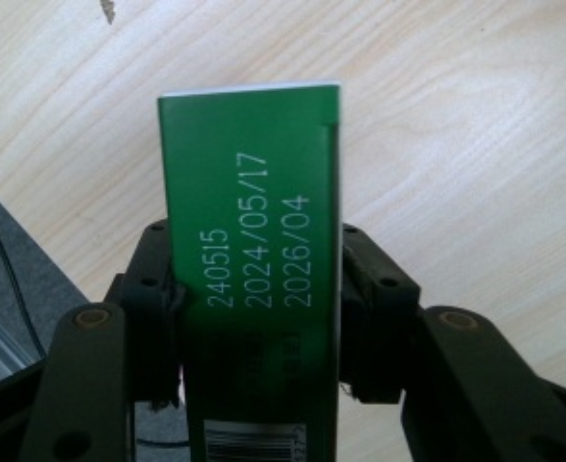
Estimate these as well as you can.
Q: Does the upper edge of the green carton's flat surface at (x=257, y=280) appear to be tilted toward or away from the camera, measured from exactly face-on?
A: Toward the camera.
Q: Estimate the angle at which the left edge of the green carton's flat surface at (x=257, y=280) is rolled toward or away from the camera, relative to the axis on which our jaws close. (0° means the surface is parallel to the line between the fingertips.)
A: Away from the camera by 7°.
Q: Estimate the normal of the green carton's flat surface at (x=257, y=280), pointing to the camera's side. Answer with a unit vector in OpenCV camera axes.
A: [0.03, 0.25, -0.97]
